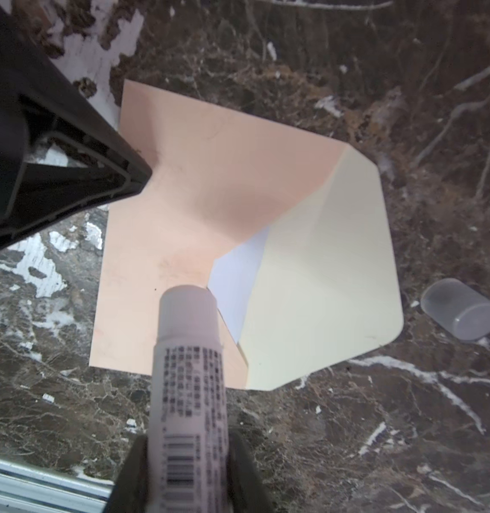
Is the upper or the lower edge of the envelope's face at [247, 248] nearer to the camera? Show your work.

Normal (right, down, forward): [0.20, 0.42, -0.88]
Result: The upper edge

